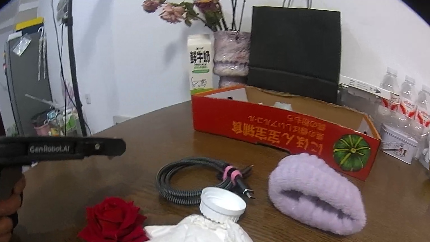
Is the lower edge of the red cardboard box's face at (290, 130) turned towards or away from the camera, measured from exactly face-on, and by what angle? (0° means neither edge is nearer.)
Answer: 17 degrees away from the camera
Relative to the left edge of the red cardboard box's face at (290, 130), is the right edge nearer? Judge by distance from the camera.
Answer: yep
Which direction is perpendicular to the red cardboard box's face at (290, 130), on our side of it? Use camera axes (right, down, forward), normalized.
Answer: [-0.54, 0.28, -0.80]
